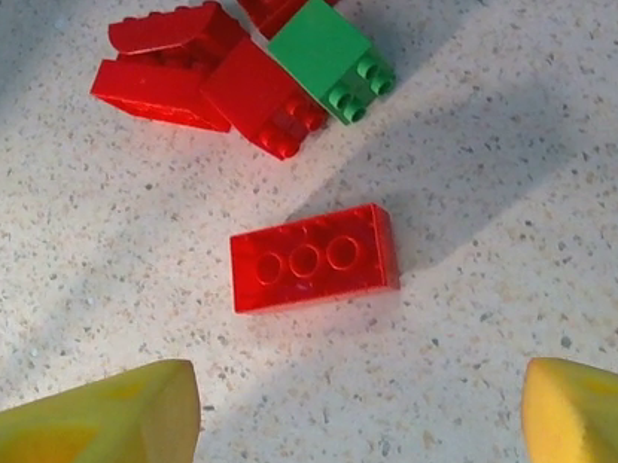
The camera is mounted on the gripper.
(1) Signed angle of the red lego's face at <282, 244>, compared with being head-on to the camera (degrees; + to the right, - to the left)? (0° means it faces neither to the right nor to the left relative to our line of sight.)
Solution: -27
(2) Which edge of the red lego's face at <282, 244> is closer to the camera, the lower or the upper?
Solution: Lower.
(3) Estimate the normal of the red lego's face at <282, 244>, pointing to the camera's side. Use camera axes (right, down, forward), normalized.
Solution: [-0.41, -0.20, -0.89]
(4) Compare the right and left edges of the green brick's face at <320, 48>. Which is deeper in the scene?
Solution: Left.
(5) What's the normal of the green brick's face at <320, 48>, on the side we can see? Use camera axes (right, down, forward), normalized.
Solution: [-0.42, -0.18, -0.89]
